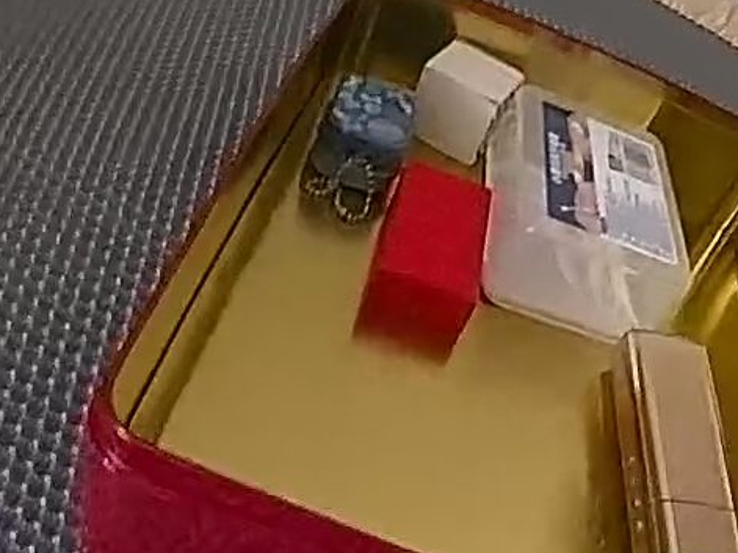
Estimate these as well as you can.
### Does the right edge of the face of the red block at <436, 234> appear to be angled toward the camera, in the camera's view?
no

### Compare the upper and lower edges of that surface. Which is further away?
the upper edge

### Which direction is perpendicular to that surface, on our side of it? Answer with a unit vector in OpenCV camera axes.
[0.21, -0.69, -0.69]

